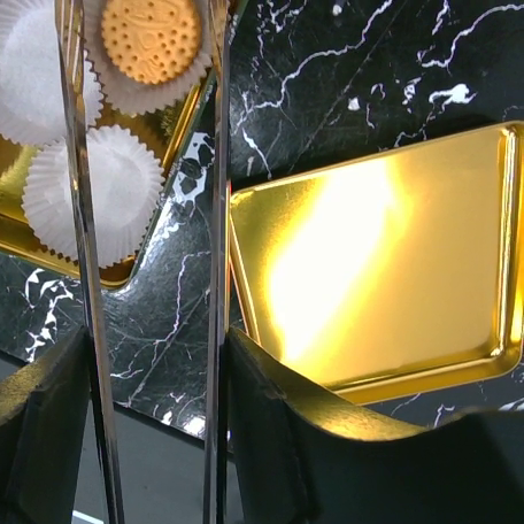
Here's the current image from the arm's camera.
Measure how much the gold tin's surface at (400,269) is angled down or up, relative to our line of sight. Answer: Down by 27°.
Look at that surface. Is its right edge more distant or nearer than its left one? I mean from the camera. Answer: More distant.
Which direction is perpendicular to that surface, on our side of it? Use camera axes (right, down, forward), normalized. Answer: (0.16, 0.41, -0.90)
